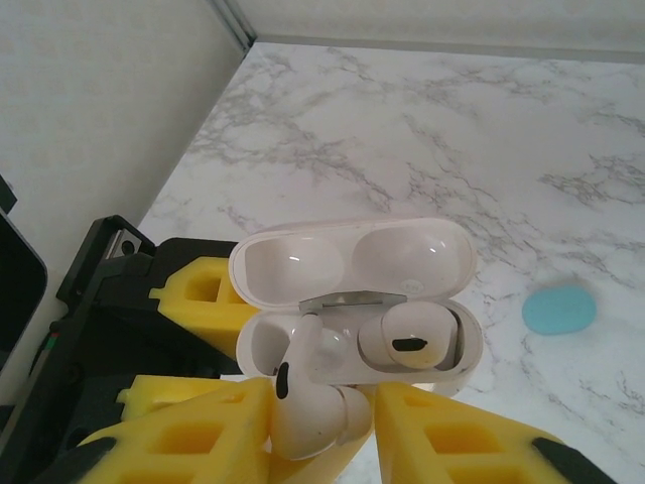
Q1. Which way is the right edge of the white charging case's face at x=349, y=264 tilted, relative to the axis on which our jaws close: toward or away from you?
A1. Toward.

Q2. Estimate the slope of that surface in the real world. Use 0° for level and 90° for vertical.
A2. 39°.

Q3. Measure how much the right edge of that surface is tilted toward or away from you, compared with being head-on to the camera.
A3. Toward by 6°.

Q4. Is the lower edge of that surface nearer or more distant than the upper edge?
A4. More distant.

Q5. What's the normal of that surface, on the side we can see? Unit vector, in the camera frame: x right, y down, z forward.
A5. [-0.16, 0.23, -0.96]

